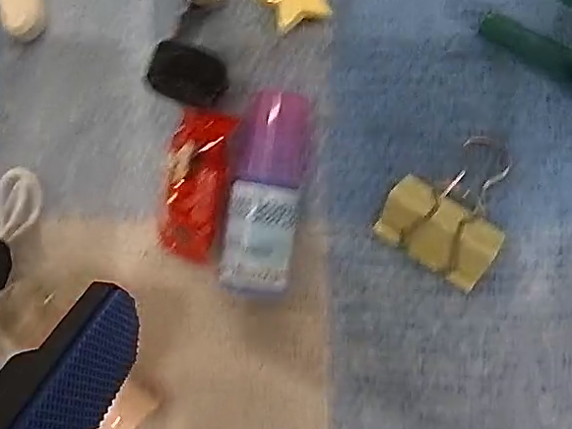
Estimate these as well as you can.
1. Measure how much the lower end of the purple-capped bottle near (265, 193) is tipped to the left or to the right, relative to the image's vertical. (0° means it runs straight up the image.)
8° left.
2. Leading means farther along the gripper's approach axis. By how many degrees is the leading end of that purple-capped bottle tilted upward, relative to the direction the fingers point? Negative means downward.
62
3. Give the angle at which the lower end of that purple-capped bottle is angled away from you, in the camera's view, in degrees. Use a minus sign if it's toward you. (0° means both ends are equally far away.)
-5
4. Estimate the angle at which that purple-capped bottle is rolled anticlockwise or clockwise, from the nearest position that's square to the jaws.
7° clockwise.
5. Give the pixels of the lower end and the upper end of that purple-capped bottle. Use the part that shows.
(252, 296) and (281, 90)
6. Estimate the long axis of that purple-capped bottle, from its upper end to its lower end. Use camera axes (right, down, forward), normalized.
[-0.14, 0.99, -0.05]
